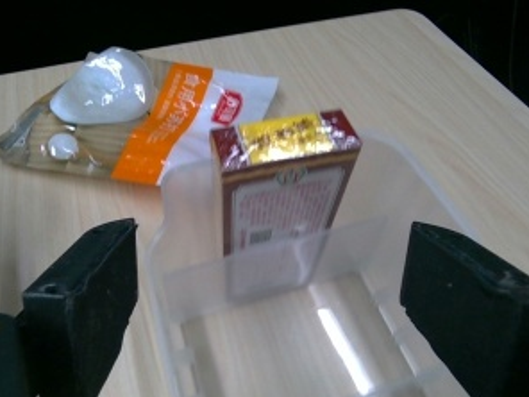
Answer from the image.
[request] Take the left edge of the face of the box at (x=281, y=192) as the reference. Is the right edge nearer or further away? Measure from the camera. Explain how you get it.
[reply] Normal (right, down, forward): [0.31, 0.75, -0.58]
Result: further away
